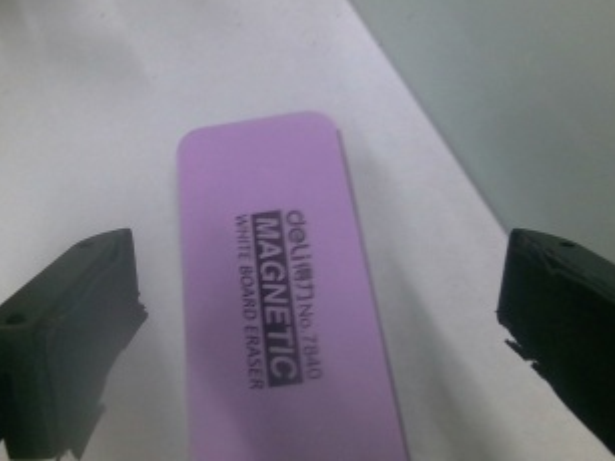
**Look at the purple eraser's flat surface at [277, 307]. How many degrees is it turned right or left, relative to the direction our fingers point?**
7 deg left

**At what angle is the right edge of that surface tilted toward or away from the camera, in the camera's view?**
5 deg toward

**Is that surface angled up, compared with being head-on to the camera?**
yep

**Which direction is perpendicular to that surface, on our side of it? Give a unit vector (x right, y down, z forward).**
[-0.03, -0.37, -0.93]

